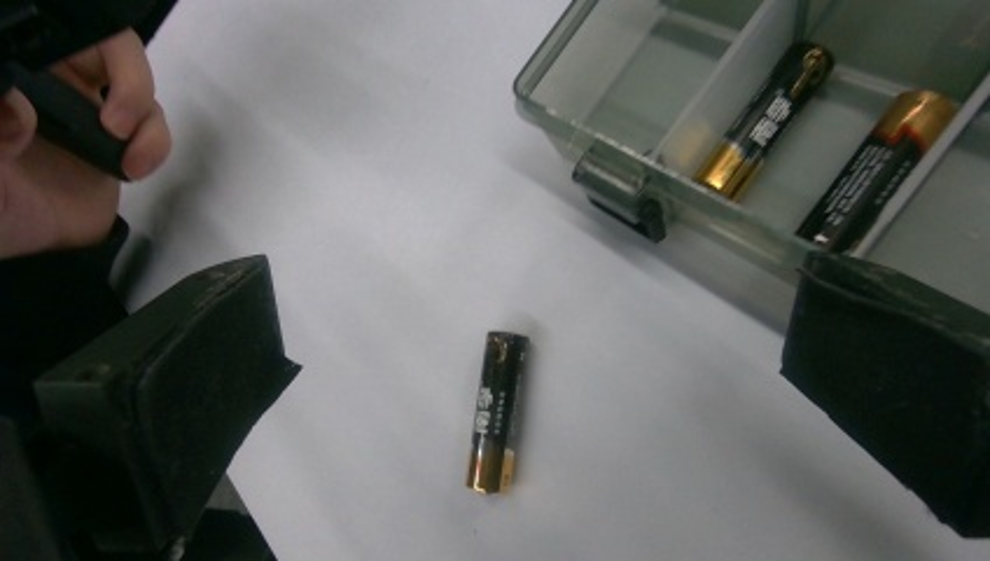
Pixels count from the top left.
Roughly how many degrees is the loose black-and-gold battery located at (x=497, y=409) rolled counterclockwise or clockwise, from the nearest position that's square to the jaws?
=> CW by 7 deg
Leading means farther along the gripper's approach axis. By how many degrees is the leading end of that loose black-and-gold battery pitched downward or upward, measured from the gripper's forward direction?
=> up by 63 deg
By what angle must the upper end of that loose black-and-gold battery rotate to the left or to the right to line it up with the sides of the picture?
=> turn it left by 6 deg
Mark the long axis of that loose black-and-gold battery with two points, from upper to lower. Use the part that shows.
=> (x=506, y=332) and (x=488, y=493)
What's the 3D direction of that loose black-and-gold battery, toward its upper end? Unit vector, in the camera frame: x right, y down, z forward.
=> (0.11, -0.98, 0.16)
